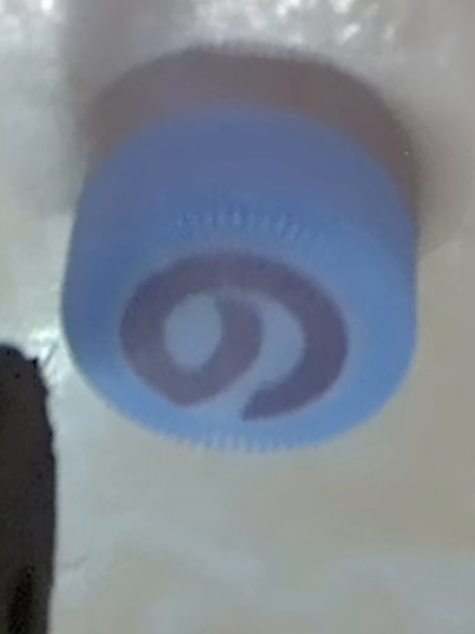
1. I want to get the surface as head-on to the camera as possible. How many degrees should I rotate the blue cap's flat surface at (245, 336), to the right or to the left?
turn it to the right by 6 deg
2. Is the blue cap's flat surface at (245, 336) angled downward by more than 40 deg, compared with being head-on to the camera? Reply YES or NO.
YES
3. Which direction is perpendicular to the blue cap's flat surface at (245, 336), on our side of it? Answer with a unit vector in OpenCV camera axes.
[-0.07, 0.78, -0.62]
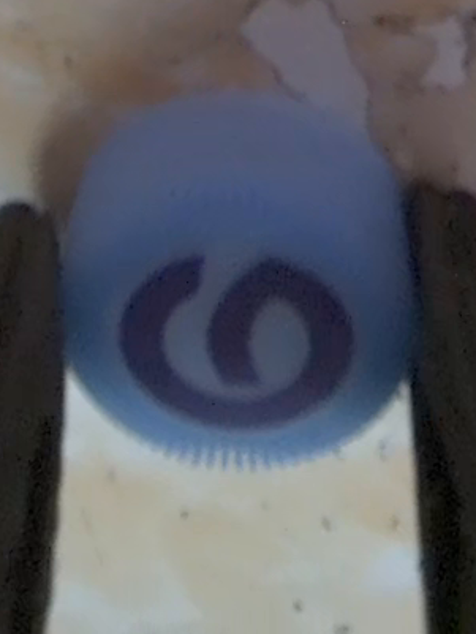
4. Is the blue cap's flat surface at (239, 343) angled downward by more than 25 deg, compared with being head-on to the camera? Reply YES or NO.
YES
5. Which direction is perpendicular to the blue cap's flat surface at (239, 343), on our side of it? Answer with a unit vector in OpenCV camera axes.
[-0.03, 0.75, -0.66]
